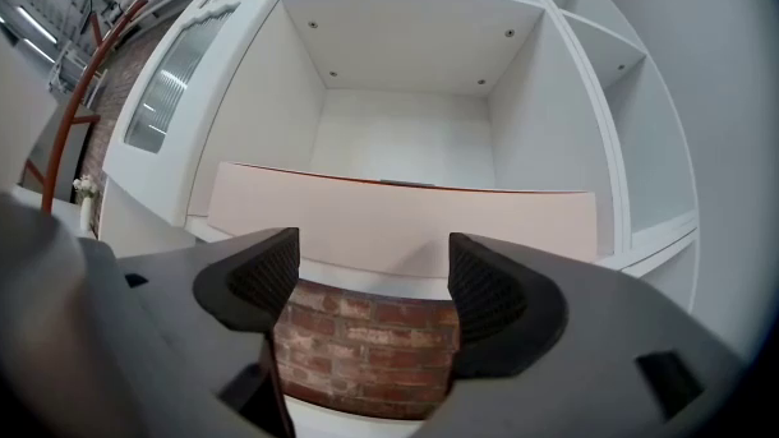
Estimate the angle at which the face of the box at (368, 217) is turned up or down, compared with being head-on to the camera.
2 degrees down

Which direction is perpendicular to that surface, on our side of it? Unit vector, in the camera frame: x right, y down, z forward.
[-0.01, 0.05, -1.00]

